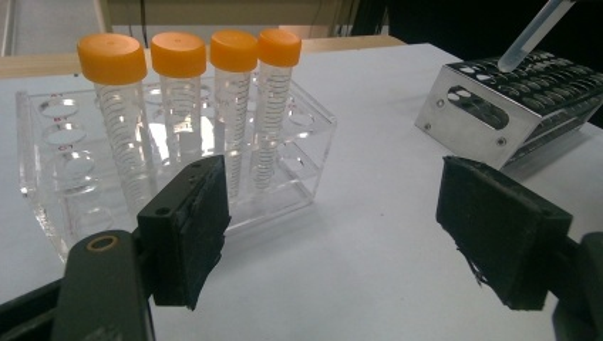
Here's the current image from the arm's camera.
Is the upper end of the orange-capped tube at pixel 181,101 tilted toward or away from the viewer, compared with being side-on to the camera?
toward
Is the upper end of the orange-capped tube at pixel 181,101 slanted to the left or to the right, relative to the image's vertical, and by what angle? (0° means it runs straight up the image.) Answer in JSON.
{"direction": "left", "degrees": 4}
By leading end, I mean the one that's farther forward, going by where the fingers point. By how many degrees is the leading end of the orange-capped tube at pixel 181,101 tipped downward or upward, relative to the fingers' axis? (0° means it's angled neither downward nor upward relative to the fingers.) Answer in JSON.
{"direction": "down", "degrees": 63}
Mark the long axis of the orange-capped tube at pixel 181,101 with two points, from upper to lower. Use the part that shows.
176,32 and 185,164
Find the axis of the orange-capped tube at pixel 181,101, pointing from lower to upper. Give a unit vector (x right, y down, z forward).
[0.21, -0.69, -0.69]
